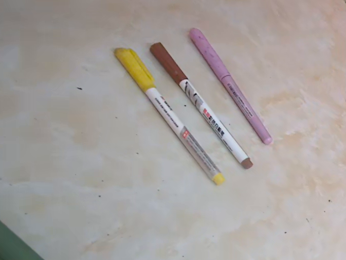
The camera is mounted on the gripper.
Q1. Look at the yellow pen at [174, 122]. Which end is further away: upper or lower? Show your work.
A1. Ends: lower [221, 183]; upper [118, 48]
Axis, upper to lower (right, down, forward): (0.50, 0.78, -0.37)
Result: The upper end

